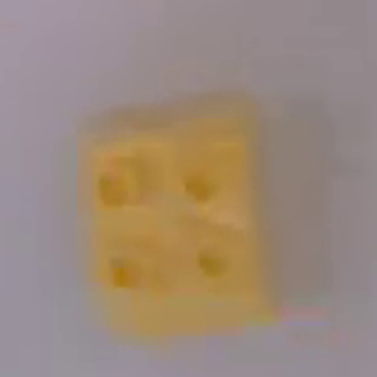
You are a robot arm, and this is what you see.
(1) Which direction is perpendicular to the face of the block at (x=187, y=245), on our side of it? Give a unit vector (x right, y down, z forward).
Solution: [-0.13, 0.35, -0.93]
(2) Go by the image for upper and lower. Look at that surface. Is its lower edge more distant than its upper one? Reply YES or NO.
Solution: YES
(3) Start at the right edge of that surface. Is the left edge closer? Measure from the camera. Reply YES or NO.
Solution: NO
